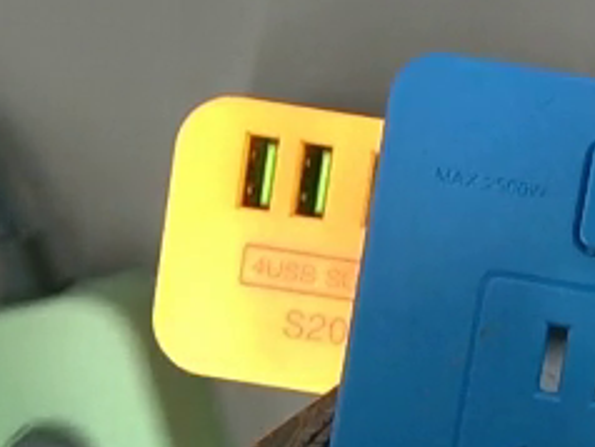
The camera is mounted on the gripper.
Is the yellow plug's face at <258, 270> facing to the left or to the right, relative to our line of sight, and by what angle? 18° left
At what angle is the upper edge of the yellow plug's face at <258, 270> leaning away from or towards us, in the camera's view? 5° towards
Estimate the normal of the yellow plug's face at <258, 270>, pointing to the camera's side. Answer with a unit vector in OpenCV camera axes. (-0.27, 0.04, -0.96)
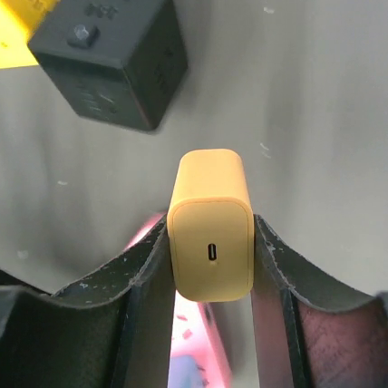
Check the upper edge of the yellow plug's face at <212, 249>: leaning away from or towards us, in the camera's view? towards
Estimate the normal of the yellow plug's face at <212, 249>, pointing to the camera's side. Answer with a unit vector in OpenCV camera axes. (-0.03, 0.44, -0.90)
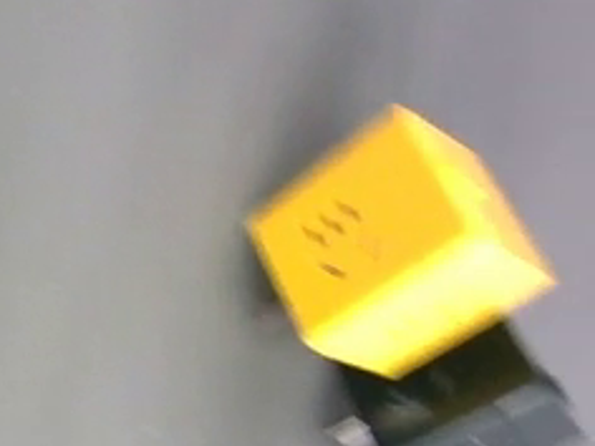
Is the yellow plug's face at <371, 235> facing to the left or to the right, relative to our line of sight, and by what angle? 26° left
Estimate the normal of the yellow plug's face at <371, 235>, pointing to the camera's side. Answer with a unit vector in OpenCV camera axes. (-0.47, -0.33, -0.82)
